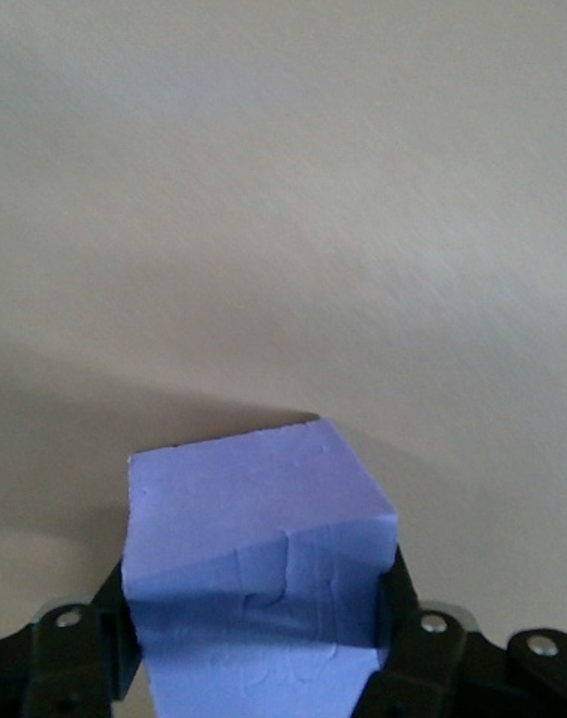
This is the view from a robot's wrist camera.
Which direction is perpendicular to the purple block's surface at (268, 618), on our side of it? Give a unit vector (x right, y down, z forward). (0.22, 0.29, -0.93)
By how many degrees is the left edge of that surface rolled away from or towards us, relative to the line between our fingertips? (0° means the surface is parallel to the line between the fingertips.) 14° towards us.
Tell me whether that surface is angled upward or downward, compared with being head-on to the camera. Downward.
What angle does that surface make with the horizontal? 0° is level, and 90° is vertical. 2°.
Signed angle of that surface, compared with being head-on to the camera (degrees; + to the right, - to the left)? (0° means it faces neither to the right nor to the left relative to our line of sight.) 16
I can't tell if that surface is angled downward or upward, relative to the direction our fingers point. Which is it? Downward.
